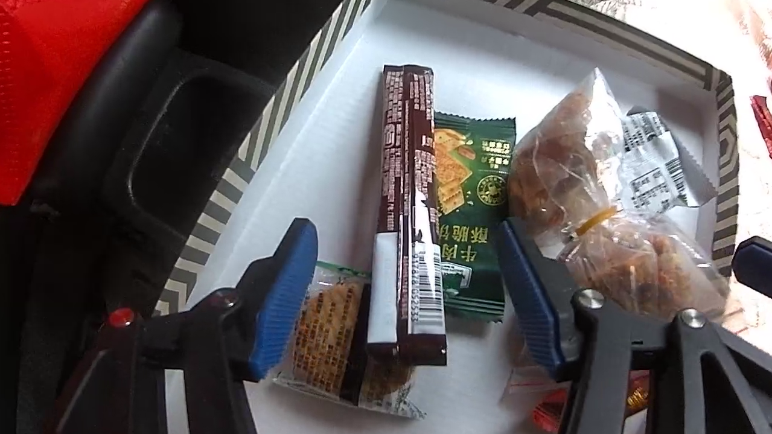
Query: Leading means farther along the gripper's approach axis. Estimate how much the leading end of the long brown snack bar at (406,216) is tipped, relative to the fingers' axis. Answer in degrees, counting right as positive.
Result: 0
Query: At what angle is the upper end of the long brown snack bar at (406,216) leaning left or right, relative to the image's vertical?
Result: 0 deg
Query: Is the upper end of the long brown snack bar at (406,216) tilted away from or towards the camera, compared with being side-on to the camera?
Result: away
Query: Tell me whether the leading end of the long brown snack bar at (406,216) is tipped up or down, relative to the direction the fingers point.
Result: up
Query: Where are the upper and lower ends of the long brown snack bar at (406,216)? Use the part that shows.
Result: (405,65) and (407,365)
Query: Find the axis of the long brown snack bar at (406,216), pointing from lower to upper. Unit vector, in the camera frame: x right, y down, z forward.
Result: x=0.03, y=-0.89, z=0.46
